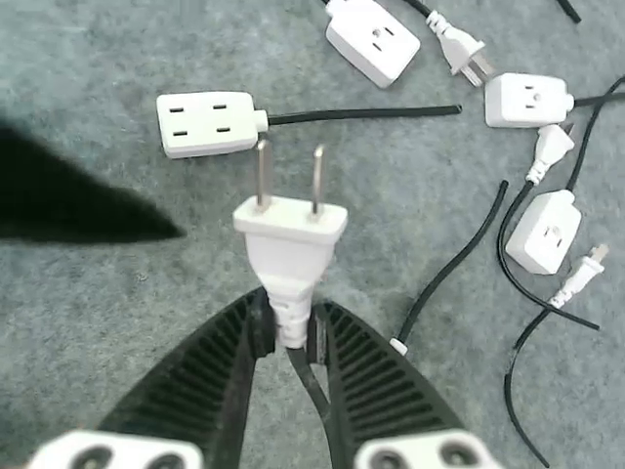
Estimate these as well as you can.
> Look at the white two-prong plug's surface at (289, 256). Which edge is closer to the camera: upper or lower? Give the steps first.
Normal (right, down, forward): (-0.23, 0.63, -0.74)
Result: The upper edge.
